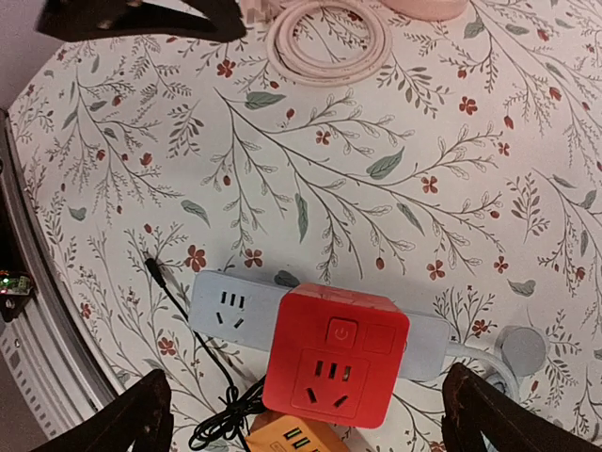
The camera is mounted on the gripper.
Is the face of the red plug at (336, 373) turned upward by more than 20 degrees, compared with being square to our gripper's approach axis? Yep.
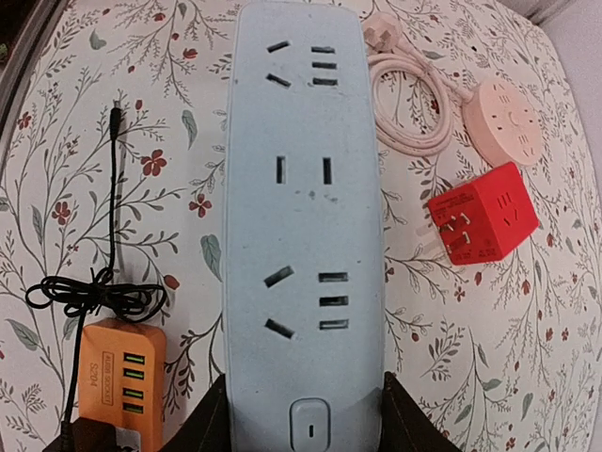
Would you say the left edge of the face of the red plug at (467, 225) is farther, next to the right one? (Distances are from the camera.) Yep.
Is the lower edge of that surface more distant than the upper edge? Yep.
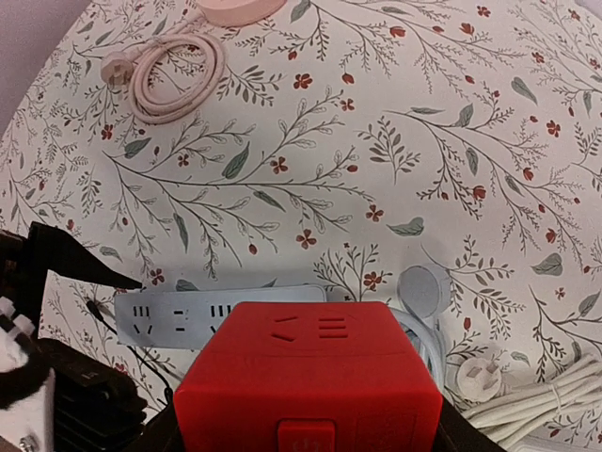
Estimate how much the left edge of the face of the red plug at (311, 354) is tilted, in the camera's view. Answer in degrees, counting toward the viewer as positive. 0
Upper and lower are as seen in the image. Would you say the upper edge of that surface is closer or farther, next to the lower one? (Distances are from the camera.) Farther.
